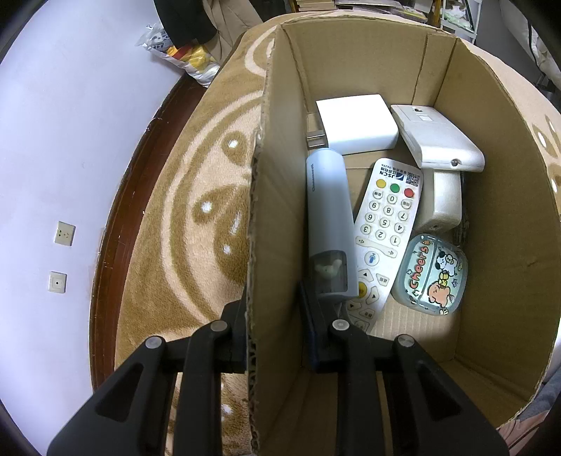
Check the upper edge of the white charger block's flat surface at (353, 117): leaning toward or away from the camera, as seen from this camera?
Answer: away from the camera
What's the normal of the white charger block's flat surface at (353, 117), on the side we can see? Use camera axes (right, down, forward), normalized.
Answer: (-0.23, -0.23, -0.95)
